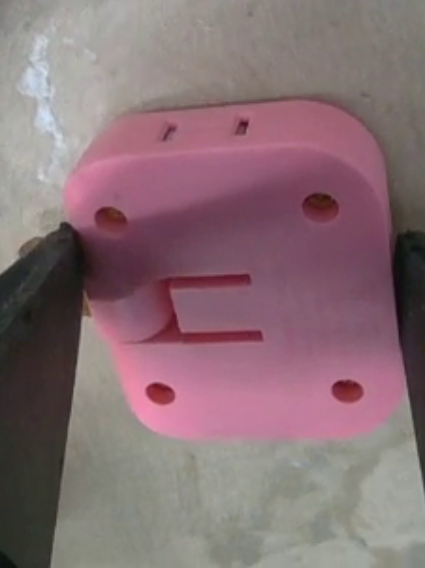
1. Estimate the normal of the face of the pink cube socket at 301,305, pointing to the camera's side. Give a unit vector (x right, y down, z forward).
(-0.16, 0.59, -0.79)
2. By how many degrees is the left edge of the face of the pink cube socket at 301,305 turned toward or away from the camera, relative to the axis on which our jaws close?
7° away
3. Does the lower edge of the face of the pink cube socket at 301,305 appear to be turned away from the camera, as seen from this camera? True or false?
true
